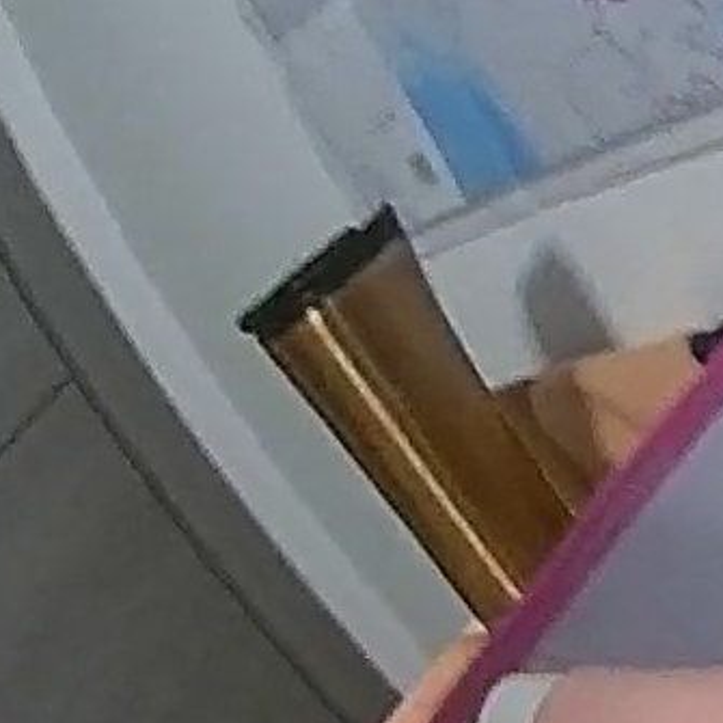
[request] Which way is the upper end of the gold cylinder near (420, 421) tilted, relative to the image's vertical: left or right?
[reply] left
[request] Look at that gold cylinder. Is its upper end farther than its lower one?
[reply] no
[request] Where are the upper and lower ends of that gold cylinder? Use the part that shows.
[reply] (313, 254) and (537, 583)
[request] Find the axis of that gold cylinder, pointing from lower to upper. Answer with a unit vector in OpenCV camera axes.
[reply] [-0.59, -0.78, -0.20]
